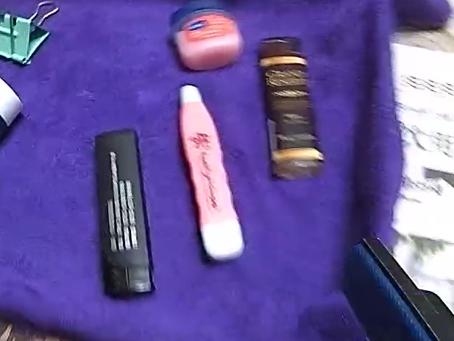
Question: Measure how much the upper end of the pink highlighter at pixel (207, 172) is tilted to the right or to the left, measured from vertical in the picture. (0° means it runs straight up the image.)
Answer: 12° to the left

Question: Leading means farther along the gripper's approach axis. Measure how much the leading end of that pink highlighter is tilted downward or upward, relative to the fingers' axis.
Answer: 39° upward

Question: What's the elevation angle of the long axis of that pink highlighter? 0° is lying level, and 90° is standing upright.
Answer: 1°

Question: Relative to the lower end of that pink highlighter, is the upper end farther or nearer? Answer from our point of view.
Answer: farther

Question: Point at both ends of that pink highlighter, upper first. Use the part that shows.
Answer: (188, 84) and (225, 260)

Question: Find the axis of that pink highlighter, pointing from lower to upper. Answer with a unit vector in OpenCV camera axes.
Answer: (-0.21, -0.87, 0.45)

